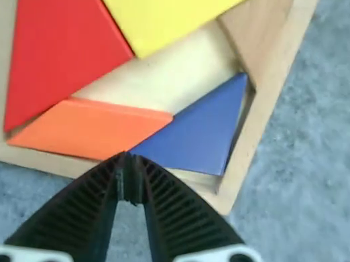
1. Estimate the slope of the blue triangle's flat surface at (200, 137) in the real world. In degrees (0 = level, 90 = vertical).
1 deg.
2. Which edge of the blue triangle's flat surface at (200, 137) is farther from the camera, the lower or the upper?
The lower edge.
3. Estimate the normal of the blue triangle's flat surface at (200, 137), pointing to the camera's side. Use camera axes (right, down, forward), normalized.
(0.01, 0.37, -0.93)
